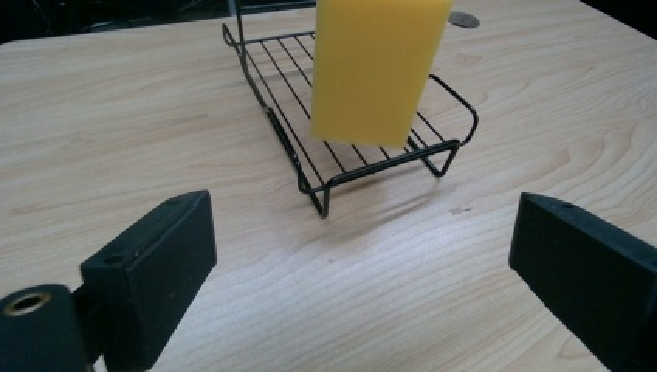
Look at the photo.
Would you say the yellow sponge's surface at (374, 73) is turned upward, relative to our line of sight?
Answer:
no
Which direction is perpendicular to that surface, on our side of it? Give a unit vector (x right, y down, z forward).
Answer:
(-0.05, 0.76, -0.64)
